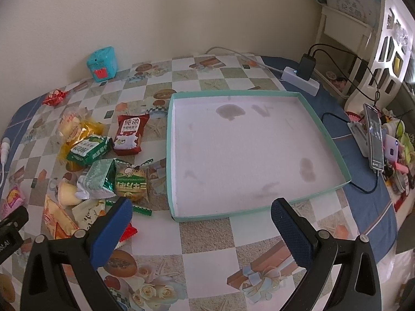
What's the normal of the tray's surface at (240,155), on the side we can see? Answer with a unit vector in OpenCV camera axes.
[0.03, -0.55, -0.84]
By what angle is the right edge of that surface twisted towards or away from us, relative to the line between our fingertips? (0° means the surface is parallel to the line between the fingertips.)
Towards us by 1 degree
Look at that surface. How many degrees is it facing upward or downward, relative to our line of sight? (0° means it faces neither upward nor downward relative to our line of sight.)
Upward by 34 degrees
